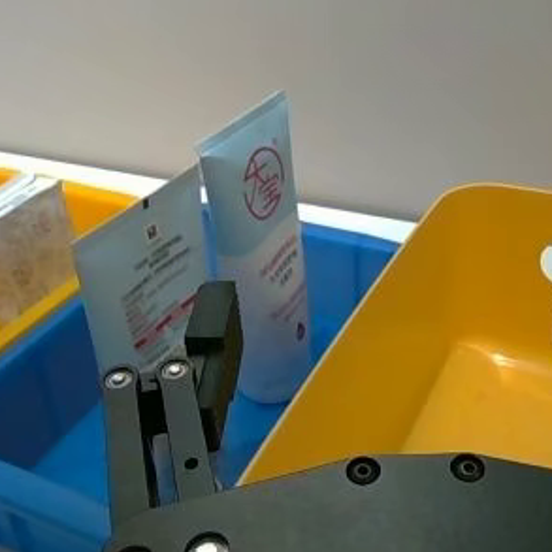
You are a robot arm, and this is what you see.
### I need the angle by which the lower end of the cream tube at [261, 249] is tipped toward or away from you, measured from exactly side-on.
32° away.

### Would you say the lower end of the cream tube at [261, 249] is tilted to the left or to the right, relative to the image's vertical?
Right.

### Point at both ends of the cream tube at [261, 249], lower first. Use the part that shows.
[287, 402] and [236, 97]

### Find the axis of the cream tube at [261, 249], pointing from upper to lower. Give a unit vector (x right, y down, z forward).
x=0.14, y=0.83, z=0.53

